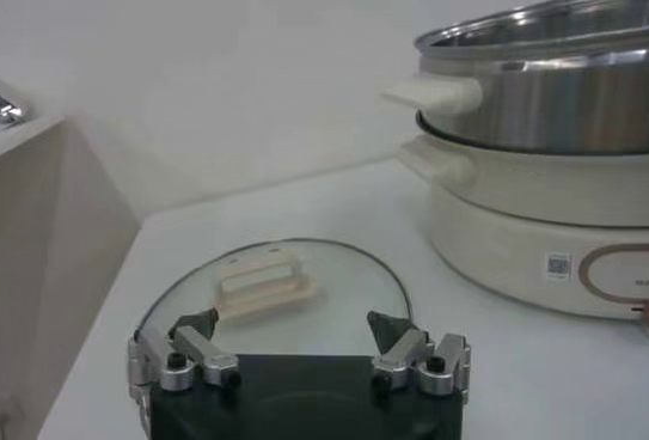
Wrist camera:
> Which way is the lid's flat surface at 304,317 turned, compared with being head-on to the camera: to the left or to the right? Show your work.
Normal (right, down, forward): (-0.13, -0.86, -0.50)
Result: to the left
